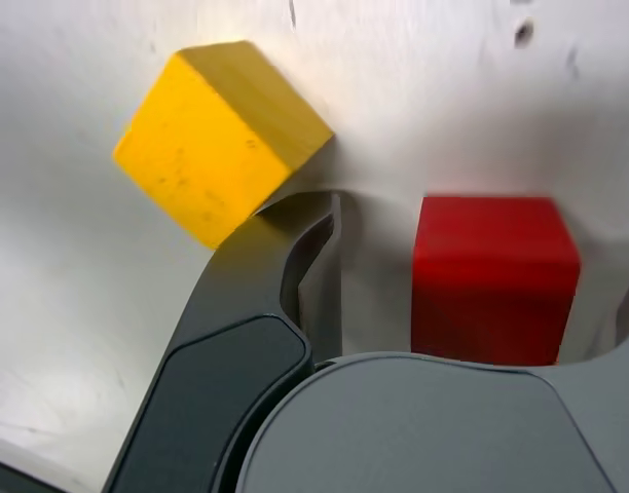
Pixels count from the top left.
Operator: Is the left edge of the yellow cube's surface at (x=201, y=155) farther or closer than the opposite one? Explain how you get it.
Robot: Normal (right, down, forward): [-0.31, 0.49, -0.81]
Result: Farther.
